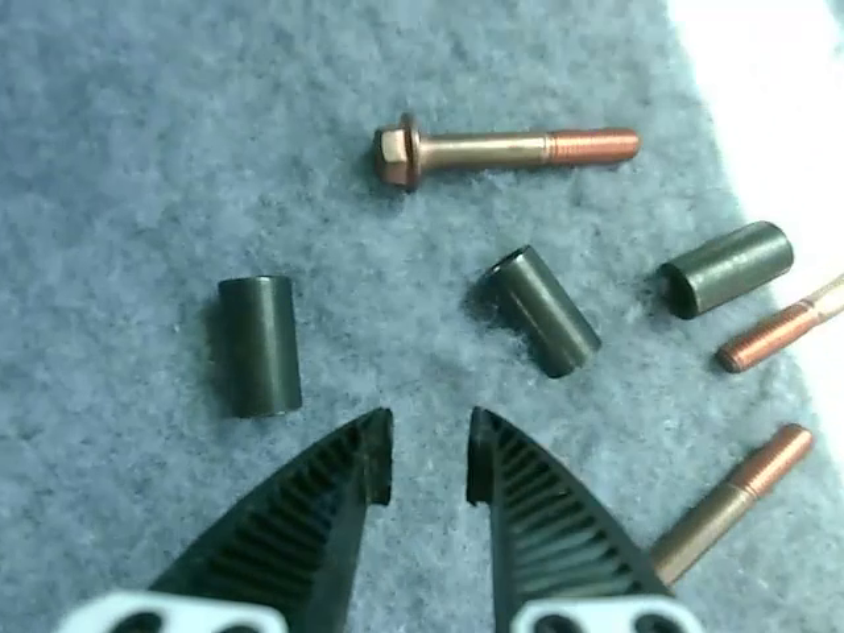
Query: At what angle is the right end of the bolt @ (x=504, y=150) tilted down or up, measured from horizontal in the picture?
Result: 2° up.
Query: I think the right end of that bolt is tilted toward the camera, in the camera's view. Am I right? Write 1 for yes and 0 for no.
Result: 0
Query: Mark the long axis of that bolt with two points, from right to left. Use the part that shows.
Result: (x=640, y=146) and (x=374, y=154)
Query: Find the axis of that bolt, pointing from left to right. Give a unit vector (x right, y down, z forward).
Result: x=0.96, y=-0.10, z=0.25
